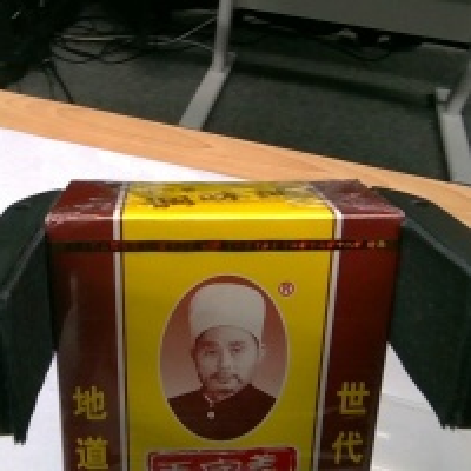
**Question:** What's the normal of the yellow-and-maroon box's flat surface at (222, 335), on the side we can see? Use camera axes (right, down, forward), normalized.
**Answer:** x=0.15, y=0.33, z=-0.93

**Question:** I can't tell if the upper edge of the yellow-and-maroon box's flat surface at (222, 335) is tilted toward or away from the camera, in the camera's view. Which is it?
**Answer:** Toward.

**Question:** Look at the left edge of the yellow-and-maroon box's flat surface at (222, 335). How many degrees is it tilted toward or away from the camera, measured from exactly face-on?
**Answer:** Toward by 8°.

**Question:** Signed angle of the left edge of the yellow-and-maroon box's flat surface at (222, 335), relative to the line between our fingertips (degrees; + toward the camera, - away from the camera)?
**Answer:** 2

